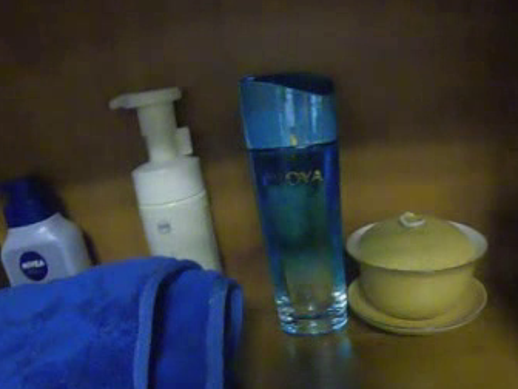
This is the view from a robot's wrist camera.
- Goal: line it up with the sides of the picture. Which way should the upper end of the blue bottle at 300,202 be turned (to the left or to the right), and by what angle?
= turn it 7 degrees right
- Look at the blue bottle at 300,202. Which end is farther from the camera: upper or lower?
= lower
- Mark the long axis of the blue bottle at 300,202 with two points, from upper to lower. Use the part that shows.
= 286,73 and 316,332
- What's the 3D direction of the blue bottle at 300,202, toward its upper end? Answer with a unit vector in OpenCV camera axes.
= x=-0.14, y=-0.94, z=-0.30
